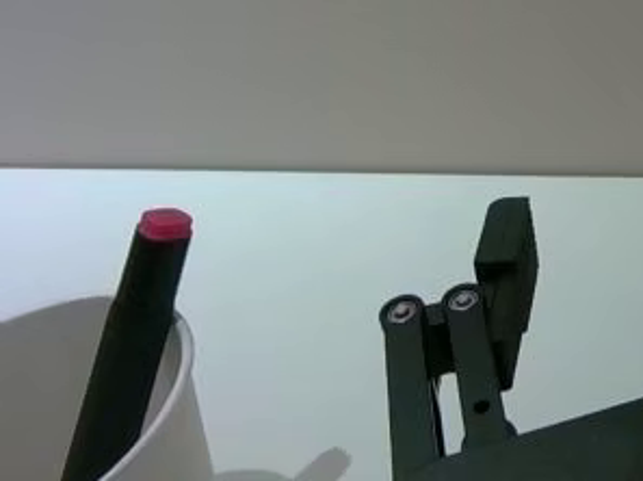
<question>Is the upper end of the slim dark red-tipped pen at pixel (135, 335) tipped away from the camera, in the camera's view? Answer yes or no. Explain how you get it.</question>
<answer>Ends: upper (170, 208); lower (92, 480)
Axis, lower to upper (right, down, forward): [0.19, -0.94, -0.29]
Result: no</answer>
